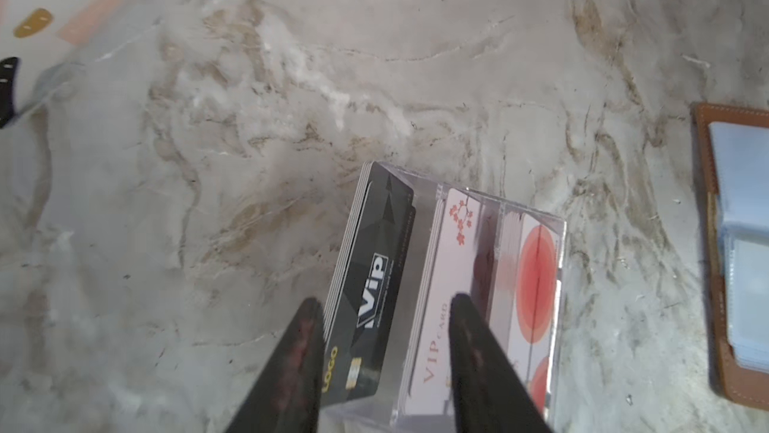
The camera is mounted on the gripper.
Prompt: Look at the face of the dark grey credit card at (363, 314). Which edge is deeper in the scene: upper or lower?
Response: lower

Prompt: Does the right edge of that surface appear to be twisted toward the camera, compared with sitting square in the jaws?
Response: nope

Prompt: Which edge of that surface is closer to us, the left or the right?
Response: left

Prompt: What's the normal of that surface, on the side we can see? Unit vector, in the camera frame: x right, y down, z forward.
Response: [0.67, 0.14, -0.73]

